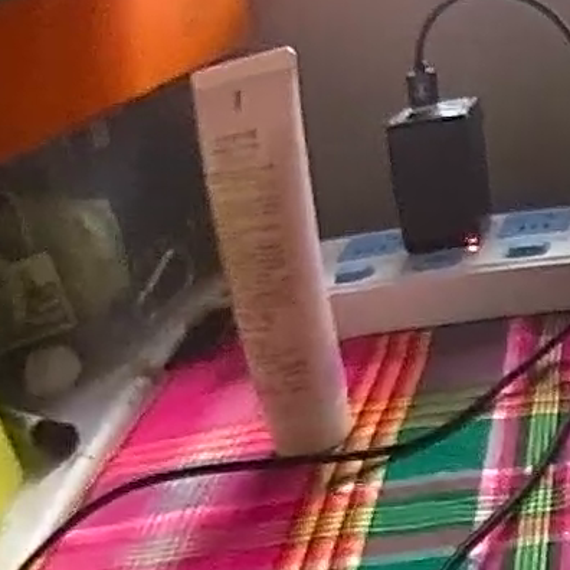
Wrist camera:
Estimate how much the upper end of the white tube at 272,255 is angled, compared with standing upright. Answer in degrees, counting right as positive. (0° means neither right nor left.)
4
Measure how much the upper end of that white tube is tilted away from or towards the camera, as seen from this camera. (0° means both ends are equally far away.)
13 degrees towards the camera.
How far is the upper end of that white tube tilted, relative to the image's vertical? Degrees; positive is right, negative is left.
-9
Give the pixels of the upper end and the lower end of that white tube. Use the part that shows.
250,54 and 313,456
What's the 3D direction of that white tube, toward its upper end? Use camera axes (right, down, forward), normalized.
x=-0.22, y=-0.94, z=-0.25
